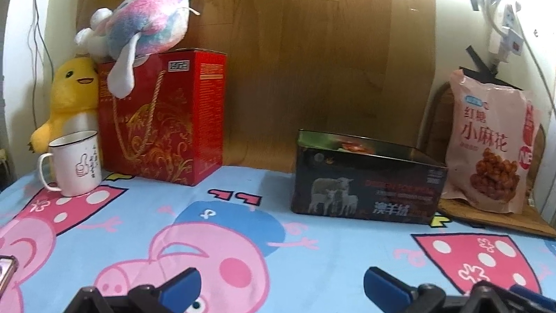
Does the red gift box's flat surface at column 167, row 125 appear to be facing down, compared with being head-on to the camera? yep
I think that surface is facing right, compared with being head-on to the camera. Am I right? nope
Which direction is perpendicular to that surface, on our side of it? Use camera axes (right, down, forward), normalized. x=-0.21, y=0.27, z=-0.94
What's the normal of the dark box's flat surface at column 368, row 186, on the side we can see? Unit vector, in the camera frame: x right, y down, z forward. x=-0.04, y=0.25, z=-0.97
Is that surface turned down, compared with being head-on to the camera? yep
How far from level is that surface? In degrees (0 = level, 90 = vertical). 86 deg
